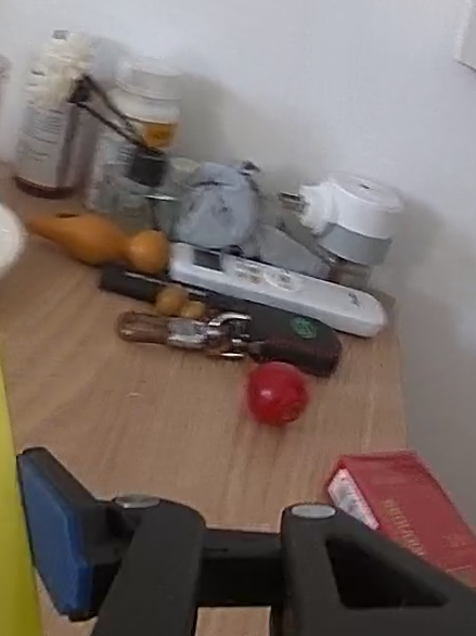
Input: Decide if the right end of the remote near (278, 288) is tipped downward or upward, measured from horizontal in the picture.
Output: down
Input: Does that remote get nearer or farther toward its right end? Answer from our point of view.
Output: farther
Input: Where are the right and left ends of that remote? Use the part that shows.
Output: (386, 320) and (169, 258)
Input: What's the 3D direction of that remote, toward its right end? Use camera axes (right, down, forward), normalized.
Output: (0.94, 0.25, 0.23)
